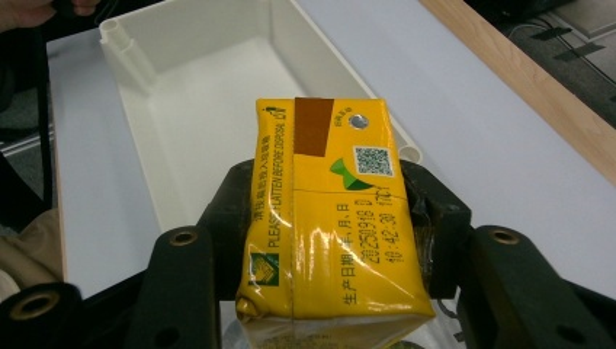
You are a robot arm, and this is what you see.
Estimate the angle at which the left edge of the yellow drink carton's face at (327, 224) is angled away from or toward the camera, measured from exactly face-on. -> Toward by 5°.
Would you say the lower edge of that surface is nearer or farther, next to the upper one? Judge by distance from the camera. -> Nearer.
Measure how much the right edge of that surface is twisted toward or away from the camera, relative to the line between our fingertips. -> Away by 1°.
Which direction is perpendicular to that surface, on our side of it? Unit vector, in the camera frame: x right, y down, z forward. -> [0.02, -0.50, -0.86]
